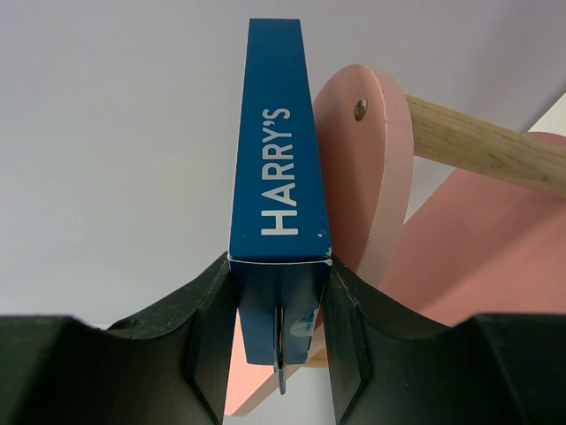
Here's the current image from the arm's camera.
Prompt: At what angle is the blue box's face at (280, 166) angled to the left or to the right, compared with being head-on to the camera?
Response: Right by 1 degree.

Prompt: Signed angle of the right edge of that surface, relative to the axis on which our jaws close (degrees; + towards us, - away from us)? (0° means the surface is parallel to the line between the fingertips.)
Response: 0

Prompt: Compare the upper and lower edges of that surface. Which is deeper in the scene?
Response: Upper.

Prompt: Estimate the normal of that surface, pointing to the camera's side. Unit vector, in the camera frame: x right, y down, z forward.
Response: [0.02, -0.63, -0.77]

